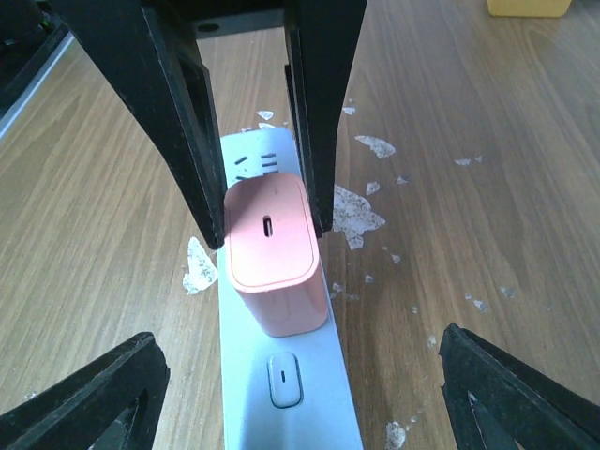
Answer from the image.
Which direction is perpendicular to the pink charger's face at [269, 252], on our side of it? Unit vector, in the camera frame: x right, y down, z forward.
(-0.14, -0.52, -0.84)
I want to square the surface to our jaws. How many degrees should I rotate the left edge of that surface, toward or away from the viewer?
turn it 7° toward the viewer
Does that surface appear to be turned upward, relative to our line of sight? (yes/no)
yes
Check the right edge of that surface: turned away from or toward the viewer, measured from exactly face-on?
toward the viewer
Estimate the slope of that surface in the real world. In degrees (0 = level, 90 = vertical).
5°
